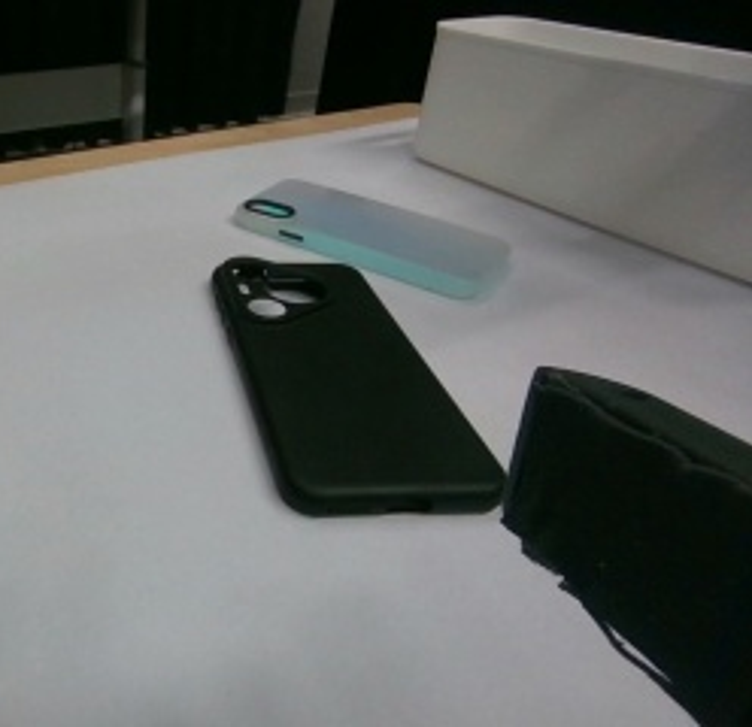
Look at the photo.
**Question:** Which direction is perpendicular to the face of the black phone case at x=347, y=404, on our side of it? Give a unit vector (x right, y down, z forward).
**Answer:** x=0.23, y=-0.81, z=-0.54

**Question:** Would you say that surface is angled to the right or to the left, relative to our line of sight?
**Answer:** Right.

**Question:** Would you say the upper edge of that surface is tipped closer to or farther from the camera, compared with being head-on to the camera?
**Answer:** Farther.

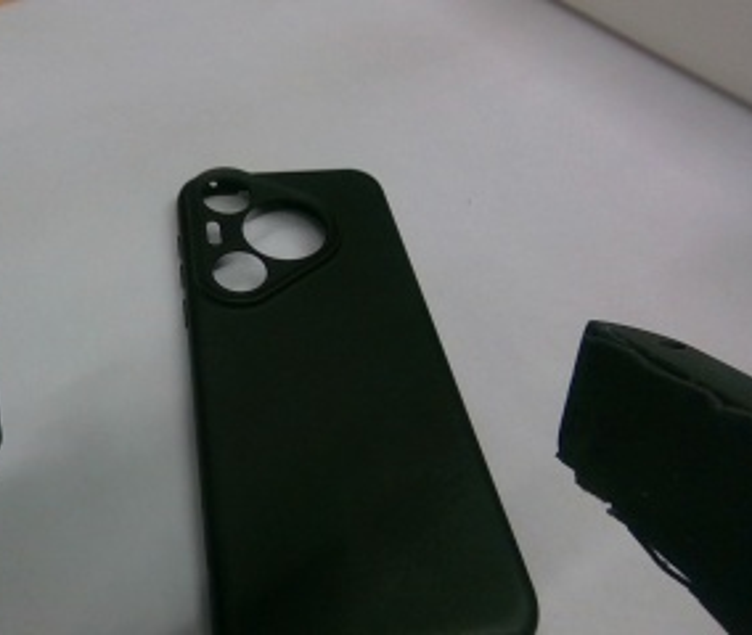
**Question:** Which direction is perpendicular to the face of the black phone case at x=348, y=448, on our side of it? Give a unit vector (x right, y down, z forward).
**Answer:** x=0.23, y=-0.57, z=-0.79

